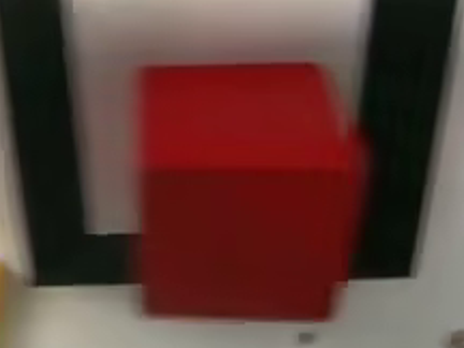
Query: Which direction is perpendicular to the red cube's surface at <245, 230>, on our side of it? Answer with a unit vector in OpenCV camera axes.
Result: [0.09, 0.59, -0.81]
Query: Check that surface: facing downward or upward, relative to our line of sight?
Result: Downward.
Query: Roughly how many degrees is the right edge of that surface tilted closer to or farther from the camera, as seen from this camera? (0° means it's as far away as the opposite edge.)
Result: 7° farther from the camera.
